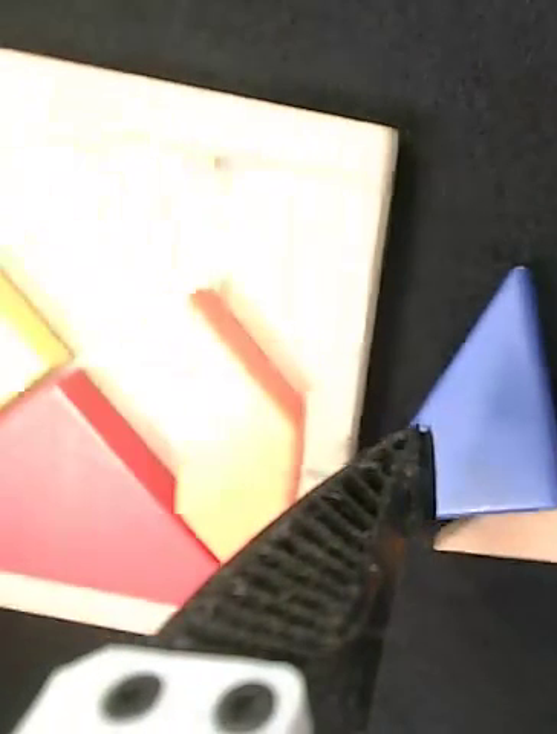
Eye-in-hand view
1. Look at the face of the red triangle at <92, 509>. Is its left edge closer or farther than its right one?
Farther
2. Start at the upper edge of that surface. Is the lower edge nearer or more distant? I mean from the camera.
More distant
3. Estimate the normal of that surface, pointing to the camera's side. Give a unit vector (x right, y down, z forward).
[-0.31, 0.31, -0.90]
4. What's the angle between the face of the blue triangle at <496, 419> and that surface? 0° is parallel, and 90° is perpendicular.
13 degrees
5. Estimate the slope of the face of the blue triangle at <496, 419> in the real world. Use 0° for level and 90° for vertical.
13 degrees
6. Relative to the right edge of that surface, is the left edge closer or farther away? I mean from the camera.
Farther away
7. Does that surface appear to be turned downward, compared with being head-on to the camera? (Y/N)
Y
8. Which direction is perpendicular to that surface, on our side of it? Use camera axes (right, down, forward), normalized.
[-0.47, 0.16, -0.87]
